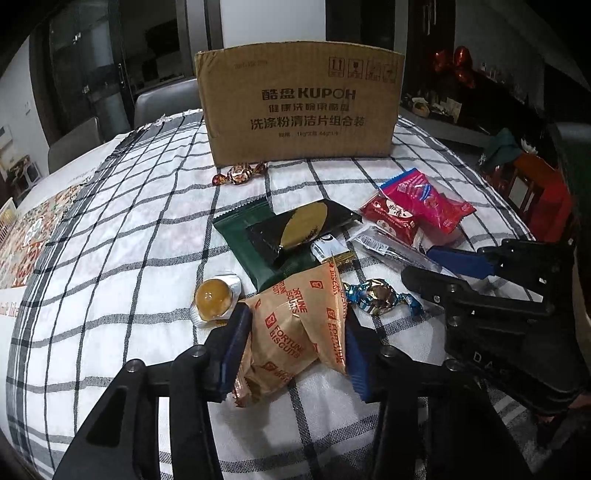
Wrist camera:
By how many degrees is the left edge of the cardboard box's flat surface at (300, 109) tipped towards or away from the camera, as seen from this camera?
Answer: towards by 9 deg
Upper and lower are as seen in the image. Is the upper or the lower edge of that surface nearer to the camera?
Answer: upper
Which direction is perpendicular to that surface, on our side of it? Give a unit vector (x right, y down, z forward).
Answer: (0.13, 0.75, -0.64)
